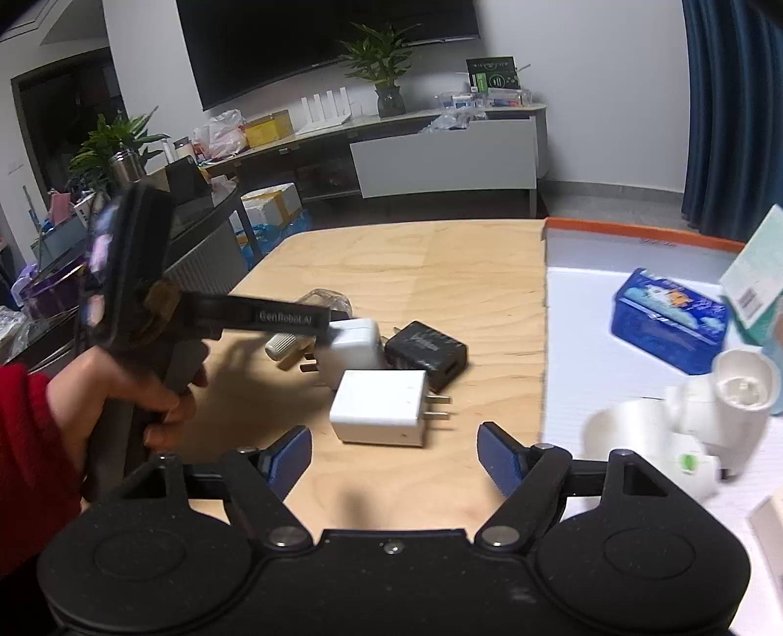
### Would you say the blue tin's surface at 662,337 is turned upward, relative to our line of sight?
Nope

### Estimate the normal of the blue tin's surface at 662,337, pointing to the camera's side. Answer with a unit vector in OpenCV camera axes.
(-0.76, 0.46, -0.46)

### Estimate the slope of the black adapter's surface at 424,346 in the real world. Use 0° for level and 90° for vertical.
6°

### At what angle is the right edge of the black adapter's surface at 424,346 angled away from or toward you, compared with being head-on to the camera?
Toward me by 4°

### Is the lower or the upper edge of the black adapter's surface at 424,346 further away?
The upper edge

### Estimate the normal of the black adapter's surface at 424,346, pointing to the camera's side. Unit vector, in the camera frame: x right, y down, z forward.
(-0.11, -0.76, -0.64)

